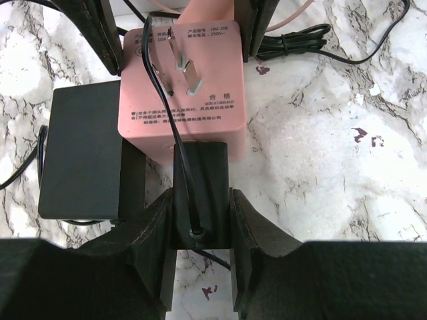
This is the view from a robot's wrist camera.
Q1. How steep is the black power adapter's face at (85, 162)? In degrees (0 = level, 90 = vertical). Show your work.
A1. Normal (right, down, forward): x=-0.14, y=-0.22, z=-0.96
Up: x=-0.14, y=-0.26, z=-0.95
Result: 2°.

